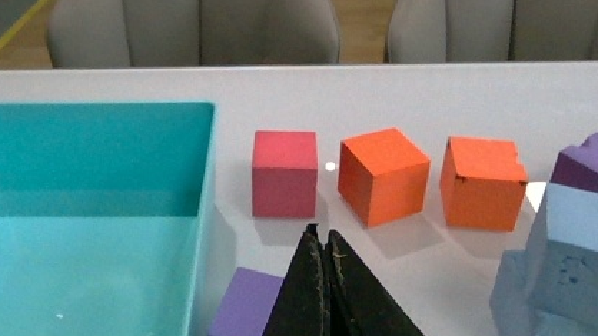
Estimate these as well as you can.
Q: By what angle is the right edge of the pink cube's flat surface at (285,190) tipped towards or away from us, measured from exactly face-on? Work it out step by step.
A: Normal (right, down, forward): x=0.02, y=0.61, z=-0.79
Result: 0°
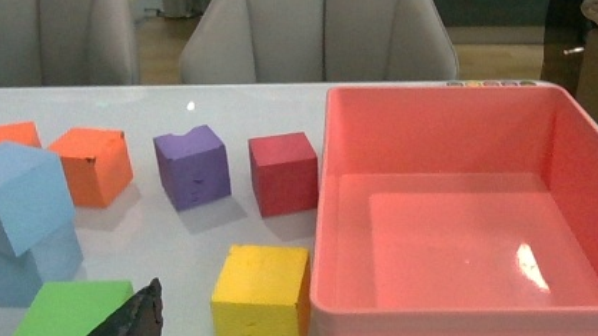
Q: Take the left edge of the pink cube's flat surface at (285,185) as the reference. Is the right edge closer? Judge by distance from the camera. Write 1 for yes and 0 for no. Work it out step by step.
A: Normal (right, down, forward): x=0.22, y=0.51, z=-0.83
Result: 0
